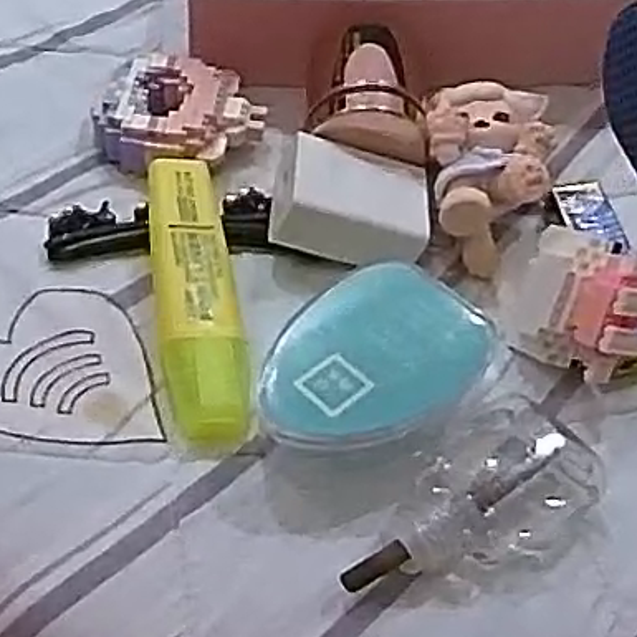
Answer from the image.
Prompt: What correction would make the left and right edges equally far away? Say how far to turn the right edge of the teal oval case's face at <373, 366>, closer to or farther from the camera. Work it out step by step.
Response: Normal (right, down, forward): x=0.06, y=-0.56, z=-0.82
Result: turn it closer to the camera by 6 degrees

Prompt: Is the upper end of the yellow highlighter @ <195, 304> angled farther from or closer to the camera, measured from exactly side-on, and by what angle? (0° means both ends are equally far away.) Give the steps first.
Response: Ends: upper <173, 155>; lower <218, 451>
Axis, lower to upper (right, down, forward): x=-0.21, y=-0.86, z=0.47
Result: farther from the camera by 31 degrees

